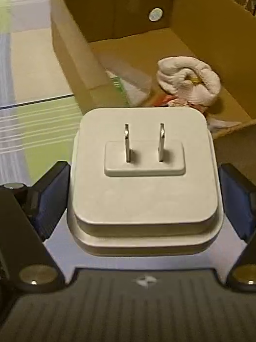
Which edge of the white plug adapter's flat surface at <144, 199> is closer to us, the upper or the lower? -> The lower edge
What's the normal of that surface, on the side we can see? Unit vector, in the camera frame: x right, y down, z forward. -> (-0.03, -0.57, -0.82)
